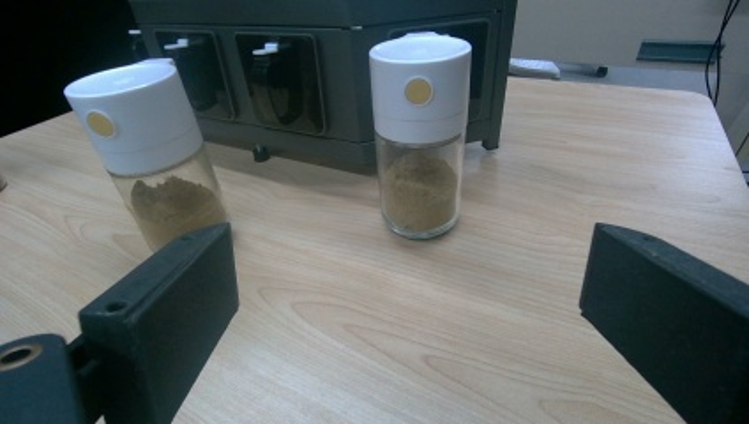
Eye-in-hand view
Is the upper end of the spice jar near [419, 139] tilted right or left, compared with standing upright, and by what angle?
0 deg
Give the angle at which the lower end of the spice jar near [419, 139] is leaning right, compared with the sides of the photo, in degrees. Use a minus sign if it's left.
0
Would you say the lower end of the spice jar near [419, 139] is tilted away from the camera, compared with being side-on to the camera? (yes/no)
yes
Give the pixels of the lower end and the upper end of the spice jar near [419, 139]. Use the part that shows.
[419, 237] and [419, 33]
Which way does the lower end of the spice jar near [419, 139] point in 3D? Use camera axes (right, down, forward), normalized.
x=0.07, y=0.80, z=0.60
